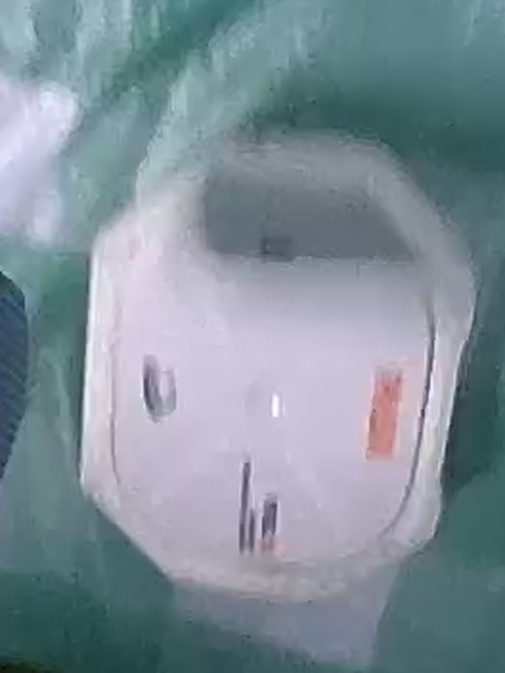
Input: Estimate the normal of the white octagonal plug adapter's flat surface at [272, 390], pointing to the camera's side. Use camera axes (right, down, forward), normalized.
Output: x=-0.12, y=0.35, z=-0.93
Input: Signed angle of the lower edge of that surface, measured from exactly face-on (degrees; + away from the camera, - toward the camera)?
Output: 23
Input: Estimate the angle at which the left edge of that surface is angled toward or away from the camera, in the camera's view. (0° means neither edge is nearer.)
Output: 6 degrees away from the camera
